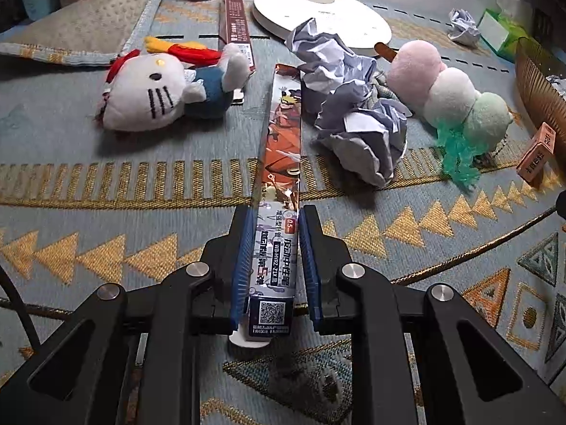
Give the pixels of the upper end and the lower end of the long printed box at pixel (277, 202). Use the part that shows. (289, 65) and (264, 339)
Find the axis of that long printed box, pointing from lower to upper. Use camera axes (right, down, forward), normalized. x=0.07, y=-0.88, z=0.47
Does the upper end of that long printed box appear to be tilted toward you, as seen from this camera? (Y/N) N
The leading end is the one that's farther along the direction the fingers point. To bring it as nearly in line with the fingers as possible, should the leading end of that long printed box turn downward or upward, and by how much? Turn it down by 32°
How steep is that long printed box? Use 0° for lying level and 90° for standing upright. 0°
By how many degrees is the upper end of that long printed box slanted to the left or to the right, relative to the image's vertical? Right by 5°
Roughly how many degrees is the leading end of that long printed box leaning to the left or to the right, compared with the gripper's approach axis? Right by 6°
